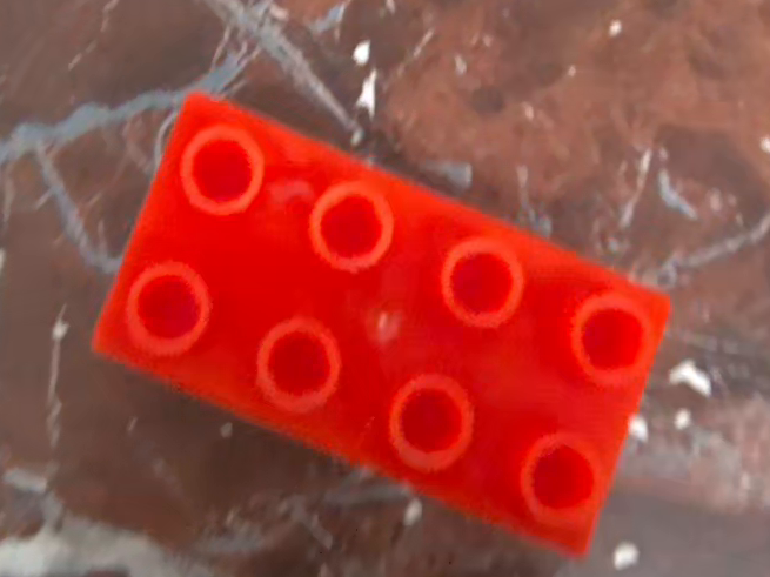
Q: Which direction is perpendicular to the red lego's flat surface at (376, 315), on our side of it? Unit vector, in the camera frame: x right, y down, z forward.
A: (0.18, 0.06, -0.98)
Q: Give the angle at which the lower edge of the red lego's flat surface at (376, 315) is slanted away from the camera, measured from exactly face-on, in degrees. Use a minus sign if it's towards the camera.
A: 5
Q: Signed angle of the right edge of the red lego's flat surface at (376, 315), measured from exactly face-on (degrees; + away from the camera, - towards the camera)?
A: 10
